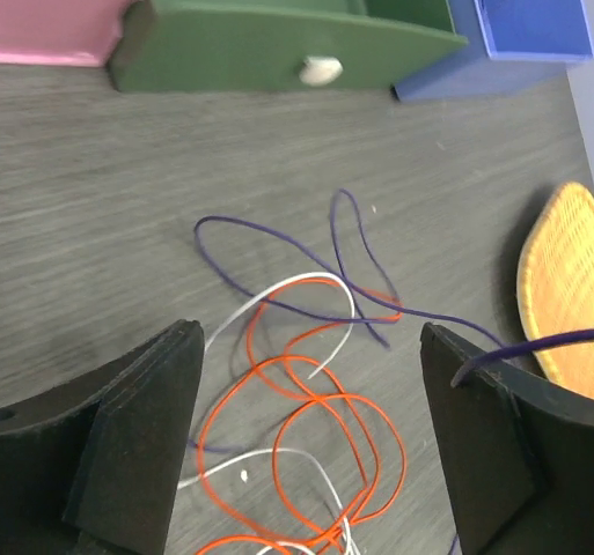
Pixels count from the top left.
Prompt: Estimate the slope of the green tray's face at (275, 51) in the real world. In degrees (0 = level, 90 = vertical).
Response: 89°

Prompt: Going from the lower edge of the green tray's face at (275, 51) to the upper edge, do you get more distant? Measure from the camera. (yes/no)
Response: no

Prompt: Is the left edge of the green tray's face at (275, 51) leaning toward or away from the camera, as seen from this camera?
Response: toward the camera

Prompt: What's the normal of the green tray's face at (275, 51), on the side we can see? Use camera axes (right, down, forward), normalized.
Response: (0.27, 0.96, 0.08)

